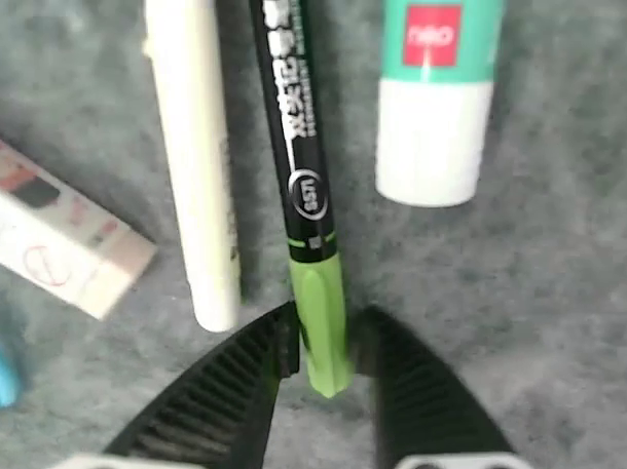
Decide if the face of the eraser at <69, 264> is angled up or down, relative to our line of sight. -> Down
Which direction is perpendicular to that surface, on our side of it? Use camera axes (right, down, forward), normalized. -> [-0.05, 0.43, -0.90]
